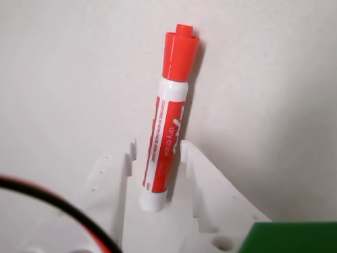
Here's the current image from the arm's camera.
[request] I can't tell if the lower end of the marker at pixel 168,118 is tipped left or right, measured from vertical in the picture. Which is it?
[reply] Left
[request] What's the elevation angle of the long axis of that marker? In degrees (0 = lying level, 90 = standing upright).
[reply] 0 degrees
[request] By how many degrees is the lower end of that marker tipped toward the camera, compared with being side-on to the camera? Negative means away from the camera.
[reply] -27
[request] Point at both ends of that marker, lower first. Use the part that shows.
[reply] 150,211 and 186,25
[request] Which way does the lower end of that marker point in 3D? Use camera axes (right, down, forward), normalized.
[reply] x=-0.18, y=0.89, z=0.42
